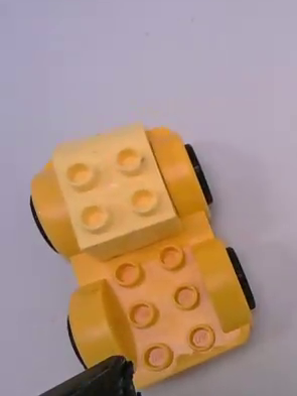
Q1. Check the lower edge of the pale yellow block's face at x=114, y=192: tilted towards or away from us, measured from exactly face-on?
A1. towards us

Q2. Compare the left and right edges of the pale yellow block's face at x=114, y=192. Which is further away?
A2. the left edge

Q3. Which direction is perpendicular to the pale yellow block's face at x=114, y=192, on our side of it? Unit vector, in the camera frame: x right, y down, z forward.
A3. (-0.22, -0.33, -0.92)

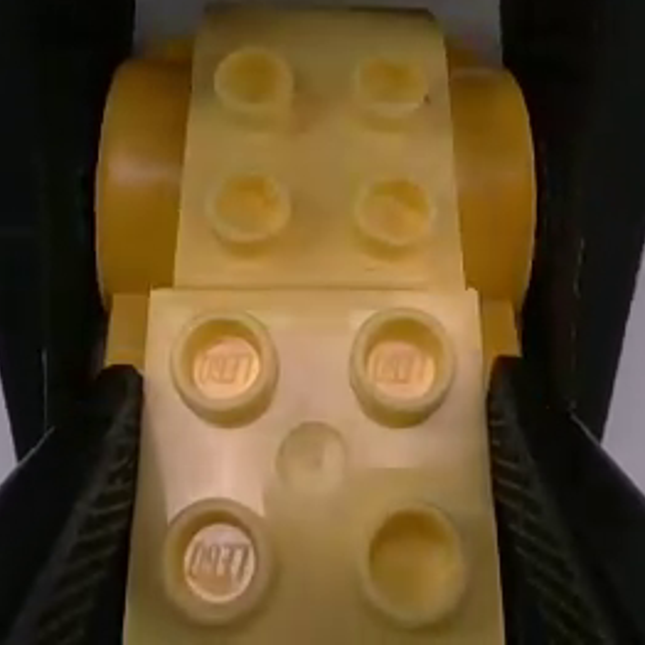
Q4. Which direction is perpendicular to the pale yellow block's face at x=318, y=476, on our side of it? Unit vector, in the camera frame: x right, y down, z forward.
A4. (-0.03, -0.25, -0.97)

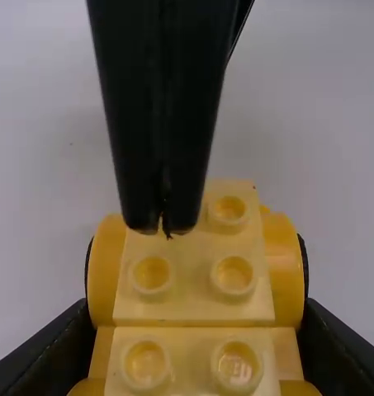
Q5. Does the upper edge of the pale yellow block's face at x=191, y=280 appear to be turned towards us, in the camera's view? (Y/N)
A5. N

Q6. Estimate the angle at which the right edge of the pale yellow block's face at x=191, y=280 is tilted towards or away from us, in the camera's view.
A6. away from us by 2°

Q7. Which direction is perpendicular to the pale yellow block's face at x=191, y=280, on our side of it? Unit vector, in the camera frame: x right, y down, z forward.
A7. (0.02, -0.60, -0.80)

